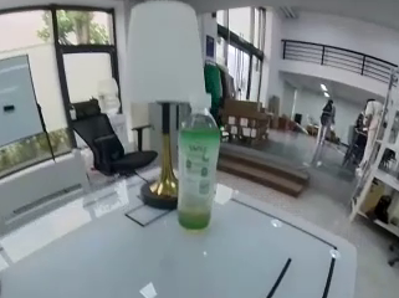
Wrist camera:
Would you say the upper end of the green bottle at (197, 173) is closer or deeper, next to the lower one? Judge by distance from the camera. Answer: closer
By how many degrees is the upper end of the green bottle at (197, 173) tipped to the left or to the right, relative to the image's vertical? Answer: 4 degrees right
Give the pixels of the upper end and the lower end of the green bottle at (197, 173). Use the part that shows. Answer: (201, 113) and (192, 229)
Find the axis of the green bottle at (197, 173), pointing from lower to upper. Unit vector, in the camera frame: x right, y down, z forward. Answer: x=0.06, y=-0.97, z=-0.24
